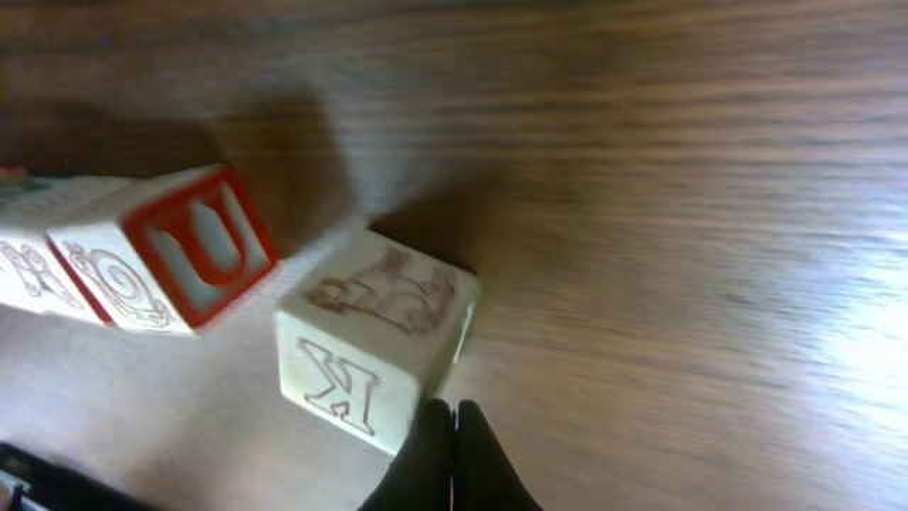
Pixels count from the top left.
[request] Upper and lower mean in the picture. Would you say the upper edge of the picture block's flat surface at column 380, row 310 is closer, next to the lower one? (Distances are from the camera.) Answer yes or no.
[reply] No.
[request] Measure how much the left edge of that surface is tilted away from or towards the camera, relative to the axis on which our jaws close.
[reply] 6 degrees towards.
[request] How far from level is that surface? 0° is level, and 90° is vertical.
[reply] 84 degrees.
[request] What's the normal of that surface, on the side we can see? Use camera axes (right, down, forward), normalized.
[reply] x=0.11, y=-0.72, z=-0.69
